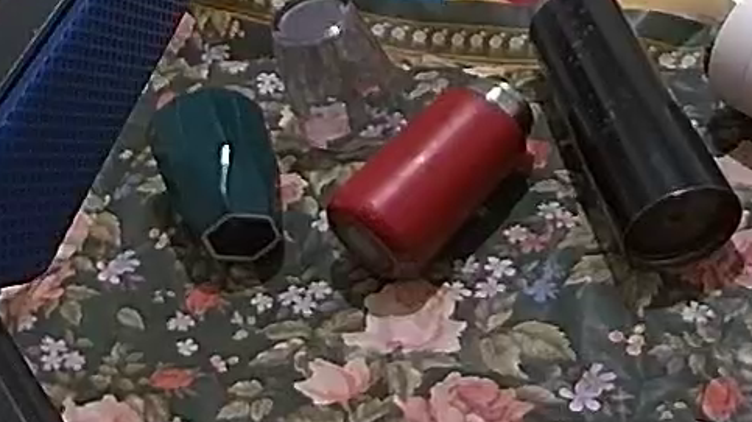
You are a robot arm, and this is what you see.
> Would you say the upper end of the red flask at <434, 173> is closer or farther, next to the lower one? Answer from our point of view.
farther
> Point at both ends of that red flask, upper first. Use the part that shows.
<516, 87> and <351, 257>
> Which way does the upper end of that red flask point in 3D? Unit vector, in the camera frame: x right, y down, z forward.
x=0.64, y=-0.68, z=0.36
